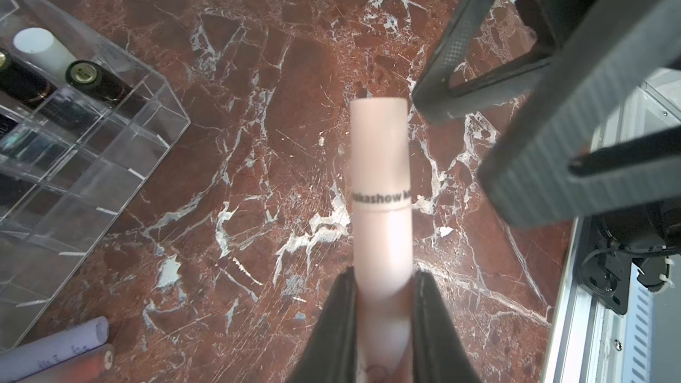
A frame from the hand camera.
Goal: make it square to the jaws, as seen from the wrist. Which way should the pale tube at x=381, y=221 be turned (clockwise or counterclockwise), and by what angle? Turn it clockwise by 2°.
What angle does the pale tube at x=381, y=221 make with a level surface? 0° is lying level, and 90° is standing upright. 19°.
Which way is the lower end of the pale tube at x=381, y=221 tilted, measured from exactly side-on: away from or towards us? Away from us.
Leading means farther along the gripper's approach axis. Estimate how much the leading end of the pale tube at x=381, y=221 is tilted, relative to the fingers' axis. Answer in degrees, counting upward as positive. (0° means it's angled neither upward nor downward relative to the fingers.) 59
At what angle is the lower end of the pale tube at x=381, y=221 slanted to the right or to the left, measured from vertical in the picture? To the right by 2°.
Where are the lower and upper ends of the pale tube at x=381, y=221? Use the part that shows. x=386, y=382 and x=378, y=98
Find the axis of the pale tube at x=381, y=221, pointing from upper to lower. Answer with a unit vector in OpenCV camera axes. (0.04, 0.99, 0.14)
